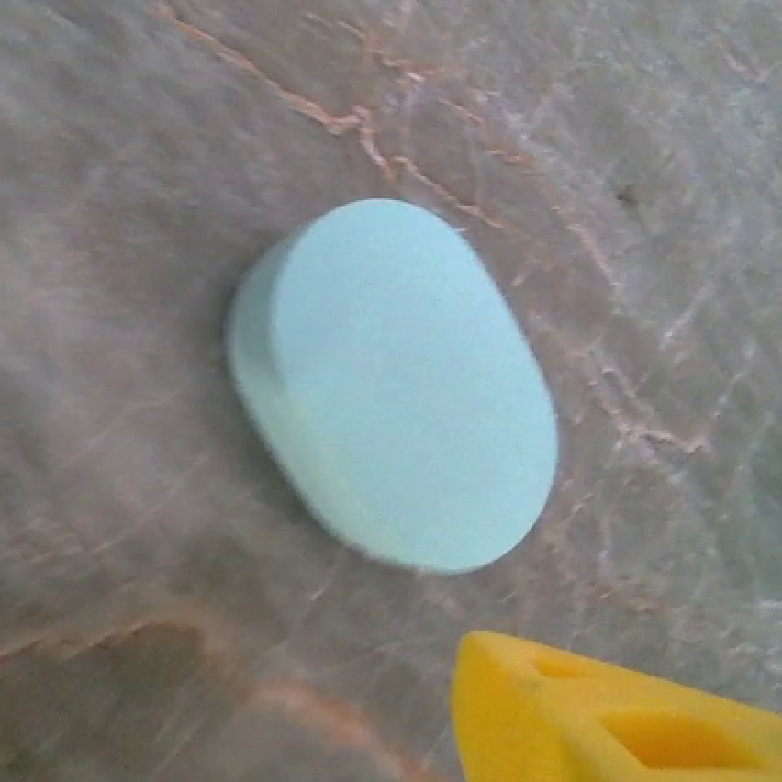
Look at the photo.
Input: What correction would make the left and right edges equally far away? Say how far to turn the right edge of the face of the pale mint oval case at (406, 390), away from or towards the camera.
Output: Turn it towards the camera by 34°.
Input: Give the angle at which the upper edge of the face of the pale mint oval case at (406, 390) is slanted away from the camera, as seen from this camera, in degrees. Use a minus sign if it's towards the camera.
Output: 3
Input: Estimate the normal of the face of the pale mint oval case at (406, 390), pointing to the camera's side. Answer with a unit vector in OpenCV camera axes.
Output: x=0.54, y=-0.04, z=-0.84
